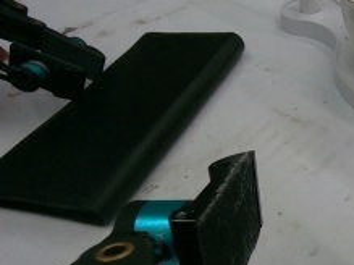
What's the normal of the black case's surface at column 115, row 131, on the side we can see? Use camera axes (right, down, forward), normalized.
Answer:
x=-0.36, y=-0.74, z=-0.57
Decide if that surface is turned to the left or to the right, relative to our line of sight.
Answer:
left
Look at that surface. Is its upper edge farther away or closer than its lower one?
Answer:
farther away
